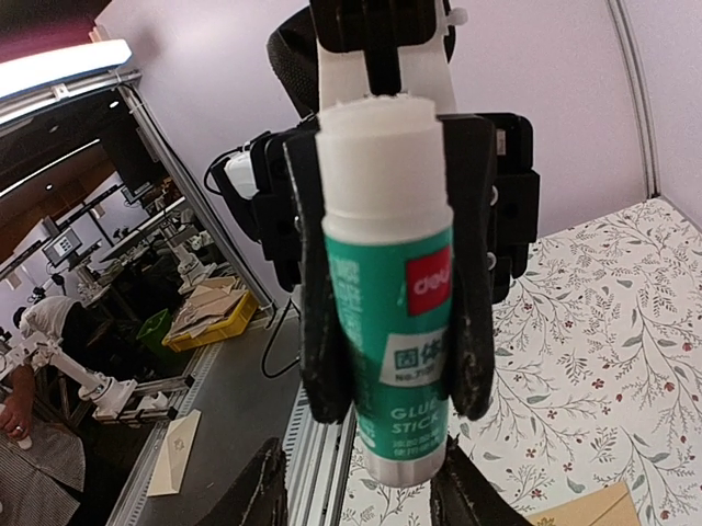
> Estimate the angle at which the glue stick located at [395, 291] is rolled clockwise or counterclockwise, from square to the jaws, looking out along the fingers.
5° CCW
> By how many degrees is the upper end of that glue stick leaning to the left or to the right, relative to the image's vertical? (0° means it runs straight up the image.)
4° left
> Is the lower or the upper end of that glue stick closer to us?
upper
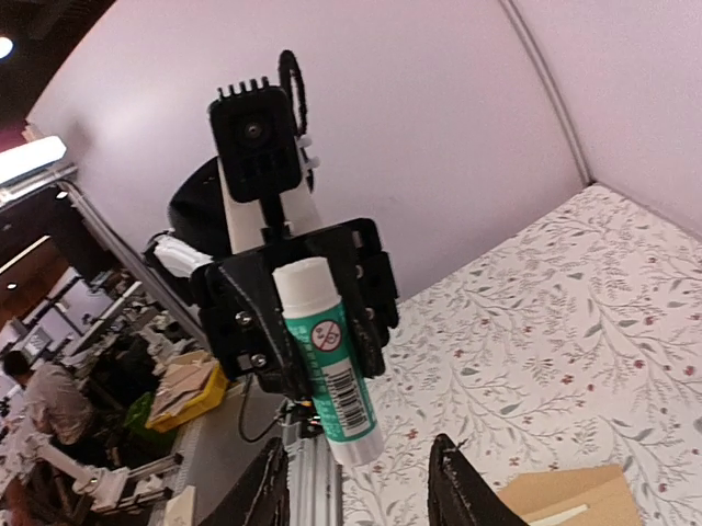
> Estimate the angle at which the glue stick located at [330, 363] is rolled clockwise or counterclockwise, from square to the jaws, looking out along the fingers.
14° CCW
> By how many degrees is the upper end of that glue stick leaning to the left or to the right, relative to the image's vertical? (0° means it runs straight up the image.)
18° left
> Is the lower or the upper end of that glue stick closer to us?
upper
